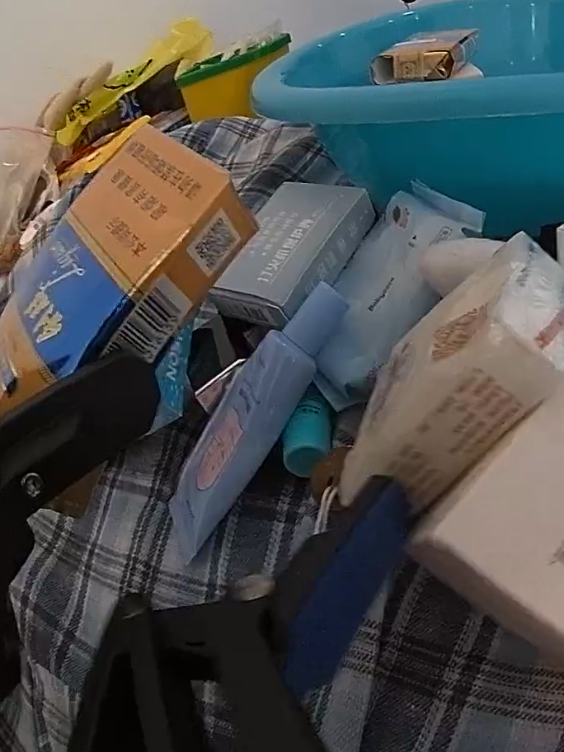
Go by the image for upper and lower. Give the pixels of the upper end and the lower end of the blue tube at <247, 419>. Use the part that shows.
<338, 292> and <172, 553>
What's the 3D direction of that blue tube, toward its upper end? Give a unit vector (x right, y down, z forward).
(0.59, -0.78, -0.20)
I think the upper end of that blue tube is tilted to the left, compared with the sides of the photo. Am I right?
nope
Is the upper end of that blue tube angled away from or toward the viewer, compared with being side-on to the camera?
toward
